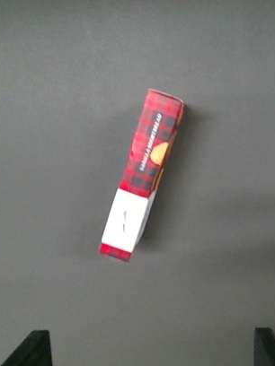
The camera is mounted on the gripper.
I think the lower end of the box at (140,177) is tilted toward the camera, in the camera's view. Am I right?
No

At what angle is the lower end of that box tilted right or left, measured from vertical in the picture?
Left by 18°

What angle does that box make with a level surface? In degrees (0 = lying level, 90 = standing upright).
1°

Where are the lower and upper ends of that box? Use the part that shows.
(114,258) and (168,94)

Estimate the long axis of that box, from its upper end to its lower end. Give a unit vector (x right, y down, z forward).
[-0.31, 0.93, 0.22]

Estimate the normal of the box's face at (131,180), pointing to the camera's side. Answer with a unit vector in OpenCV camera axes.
[-0.15, 0.18, -0.97]

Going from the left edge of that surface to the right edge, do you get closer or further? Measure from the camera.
Closer

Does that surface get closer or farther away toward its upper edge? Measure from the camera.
Closer

